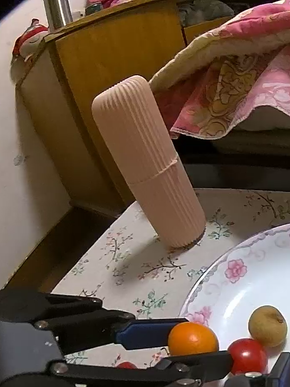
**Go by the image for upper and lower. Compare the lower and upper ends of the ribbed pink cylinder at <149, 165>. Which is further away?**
lower

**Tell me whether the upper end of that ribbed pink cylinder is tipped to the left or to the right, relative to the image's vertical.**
left

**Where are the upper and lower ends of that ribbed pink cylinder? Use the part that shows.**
<112, 86> and <192, 242>

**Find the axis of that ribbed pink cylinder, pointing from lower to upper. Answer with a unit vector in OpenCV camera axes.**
[-0.49, -0.78, -0.38]

